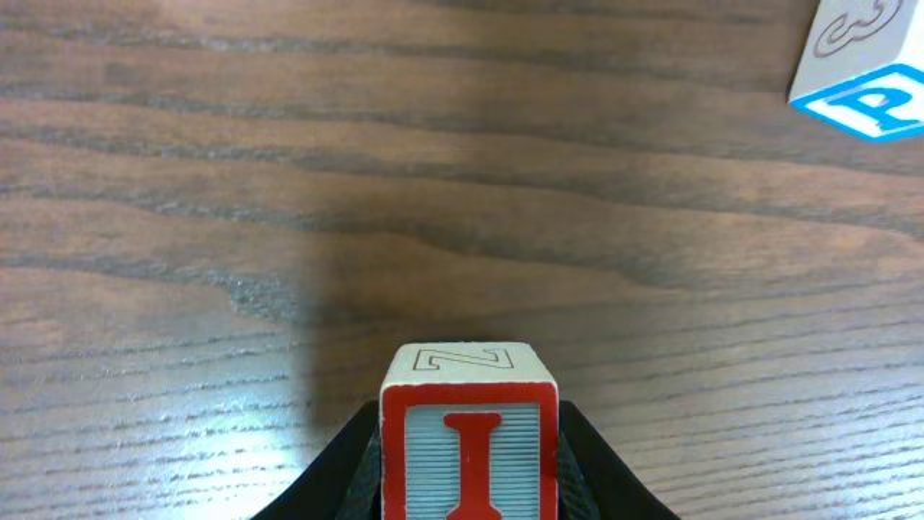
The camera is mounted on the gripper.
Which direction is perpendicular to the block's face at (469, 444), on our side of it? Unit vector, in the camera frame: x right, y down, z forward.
x=0.08, y=0.05, z=-1.00
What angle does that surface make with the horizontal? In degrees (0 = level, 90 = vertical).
3°
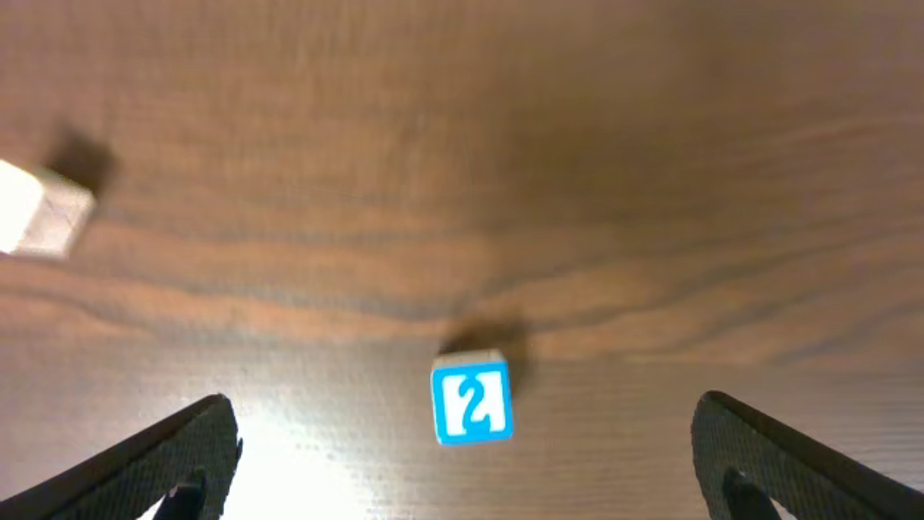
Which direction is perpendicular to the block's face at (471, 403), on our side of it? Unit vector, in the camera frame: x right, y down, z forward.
x=0.01, y=-0.05, z=-1.00
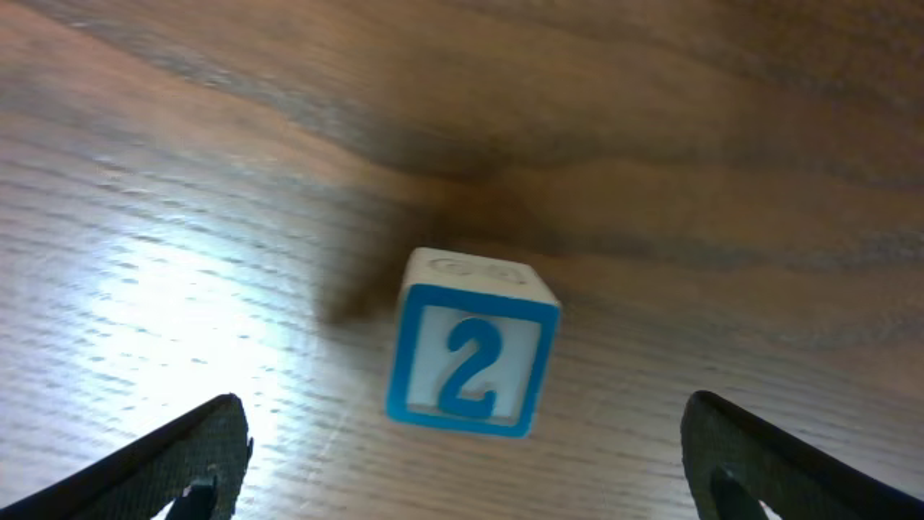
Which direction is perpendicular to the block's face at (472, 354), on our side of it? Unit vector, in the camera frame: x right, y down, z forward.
x=0.05, y=0.23, z=-0.97
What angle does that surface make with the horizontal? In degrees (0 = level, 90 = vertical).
0°
